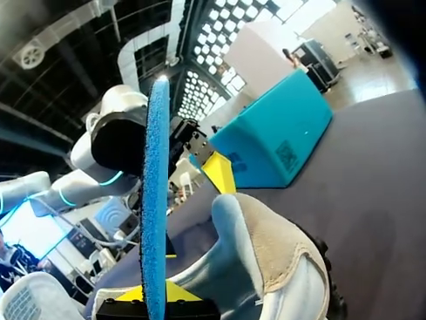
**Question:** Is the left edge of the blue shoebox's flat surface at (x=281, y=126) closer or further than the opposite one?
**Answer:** Closer.

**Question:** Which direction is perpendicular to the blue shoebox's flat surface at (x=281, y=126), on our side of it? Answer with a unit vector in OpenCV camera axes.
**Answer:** [0.36, -0.16, -0.92]

